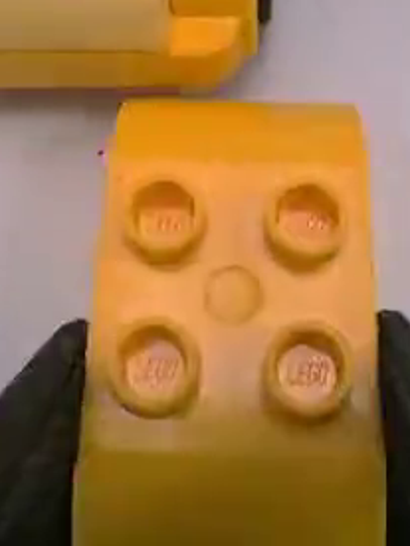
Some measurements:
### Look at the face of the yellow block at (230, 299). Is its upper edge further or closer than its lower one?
further

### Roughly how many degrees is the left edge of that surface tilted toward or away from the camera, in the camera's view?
away from the camera by 2 degrees

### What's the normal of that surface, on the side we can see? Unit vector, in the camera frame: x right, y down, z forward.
[-0.07, -0.21, -0.98]

